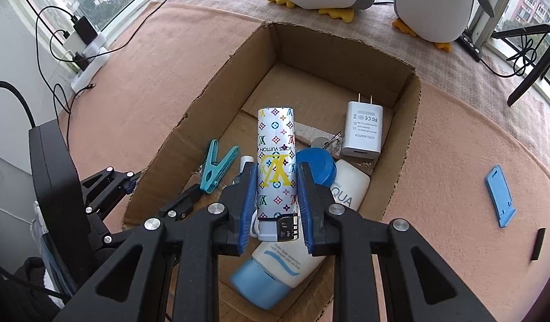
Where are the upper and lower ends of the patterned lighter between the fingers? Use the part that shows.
[274, 107] and [278, 241]
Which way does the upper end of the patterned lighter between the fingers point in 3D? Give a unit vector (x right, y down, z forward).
(-0.03, -0.98, 0.18)
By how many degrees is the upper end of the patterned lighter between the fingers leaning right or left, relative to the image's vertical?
Left by 2°
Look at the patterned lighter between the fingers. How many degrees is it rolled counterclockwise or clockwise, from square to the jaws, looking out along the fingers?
Counterclockwise by 2°
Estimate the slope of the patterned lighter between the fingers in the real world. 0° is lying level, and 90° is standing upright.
5°
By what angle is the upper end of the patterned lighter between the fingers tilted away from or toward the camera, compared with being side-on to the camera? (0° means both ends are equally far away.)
Away by 7°
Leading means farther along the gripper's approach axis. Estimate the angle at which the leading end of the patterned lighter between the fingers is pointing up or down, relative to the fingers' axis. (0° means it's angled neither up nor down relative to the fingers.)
Up by 52°
